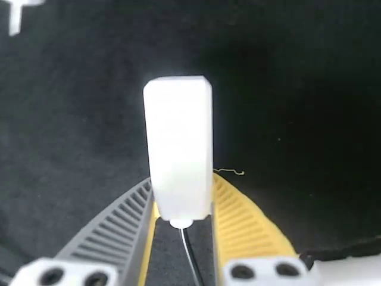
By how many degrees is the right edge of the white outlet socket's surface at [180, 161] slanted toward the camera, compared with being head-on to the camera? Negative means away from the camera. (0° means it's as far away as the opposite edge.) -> 3
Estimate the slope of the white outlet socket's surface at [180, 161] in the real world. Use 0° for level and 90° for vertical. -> 6 degrees
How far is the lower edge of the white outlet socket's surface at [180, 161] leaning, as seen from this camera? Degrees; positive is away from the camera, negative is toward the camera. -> 22
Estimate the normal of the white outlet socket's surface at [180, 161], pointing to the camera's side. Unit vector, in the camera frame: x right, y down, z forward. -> (-0.02, 0.32, -0.95)
